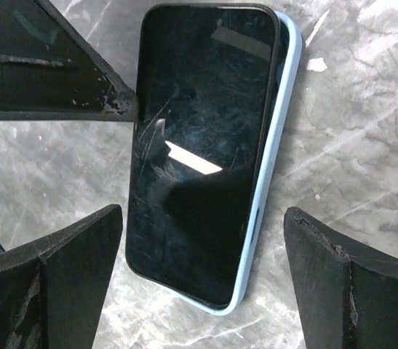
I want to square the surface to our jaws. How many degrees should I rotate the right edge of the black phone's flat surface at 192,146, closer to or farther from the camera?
turn it 25 degrees farther from the camera

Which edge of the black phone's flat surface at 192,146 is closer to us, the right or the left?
right

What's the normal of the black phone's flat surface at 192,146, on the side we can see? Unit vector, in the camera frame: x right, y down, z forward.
x=-0.47, y=0.15, z=-0.87

